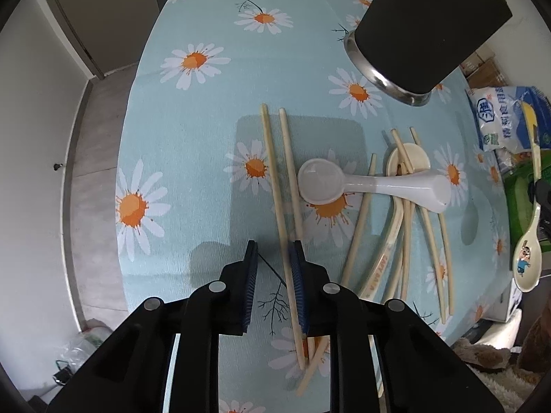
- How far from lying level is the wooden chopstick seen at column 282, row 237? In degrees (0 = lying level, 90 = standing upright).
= 0 deg
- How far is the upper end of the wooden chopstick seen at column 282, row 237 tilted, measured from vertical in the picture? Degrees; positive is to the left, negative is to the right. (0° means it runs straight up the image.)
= 8
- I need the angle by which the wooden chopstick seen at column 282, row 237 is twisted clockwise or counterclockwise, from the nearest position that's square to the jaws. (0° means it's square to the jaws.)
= CCW by 9 deg
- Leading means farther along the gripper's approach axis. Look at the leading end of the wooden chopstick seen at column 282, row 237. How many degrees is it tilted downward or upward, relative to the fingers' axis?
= Up by 64 deg
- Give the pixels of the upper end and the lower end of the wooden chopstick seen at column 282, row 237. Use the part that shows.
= column 263, row 103 and column 302, row 369
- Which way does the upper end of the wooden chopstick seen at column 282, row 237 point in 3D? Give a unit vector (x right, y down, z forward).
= x=-0.14, y=-0.98, z=0.12
